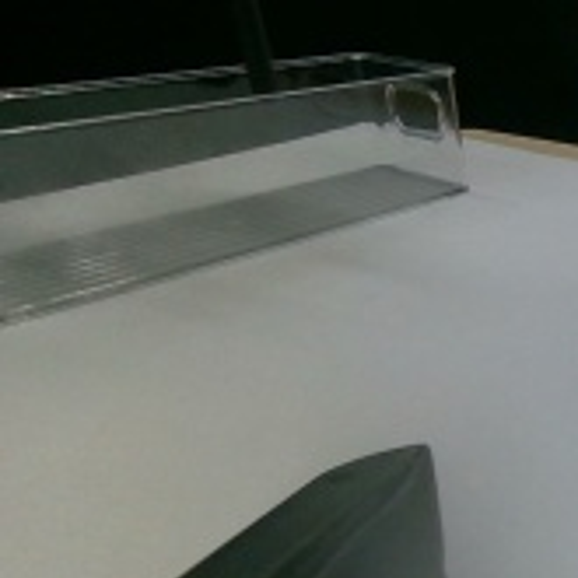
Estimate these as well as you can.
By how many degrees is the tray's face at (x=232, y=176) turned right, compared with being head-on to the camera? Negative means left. 25
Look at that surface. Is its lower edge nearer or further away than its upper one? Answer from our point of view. further away
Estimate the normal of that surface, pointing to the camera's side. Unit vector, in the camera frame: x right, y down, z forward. x=0.47, y=0.27, z=-0.84
